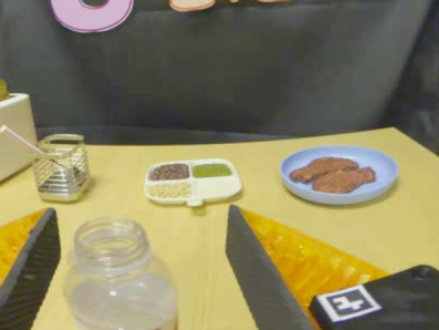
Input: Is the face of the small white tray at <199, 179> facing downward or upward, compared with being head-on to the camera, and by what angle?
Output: 60° upward
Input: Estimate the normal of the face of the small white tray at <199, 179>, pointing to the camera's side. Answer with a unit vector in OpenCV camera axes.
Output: [0.01, -0.89, -0.45]
